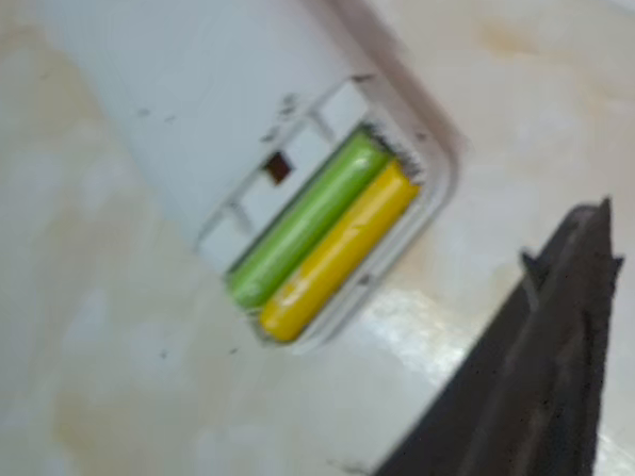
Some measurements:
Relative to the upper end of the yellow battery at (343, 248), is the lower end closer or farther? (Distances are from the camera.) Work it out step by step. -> Ends: lower (267, 334); upper (409, 173)
Axis, upper to lower (right, down, forward): x=-0.59, y=0.65, z=0.48
Result: Farther
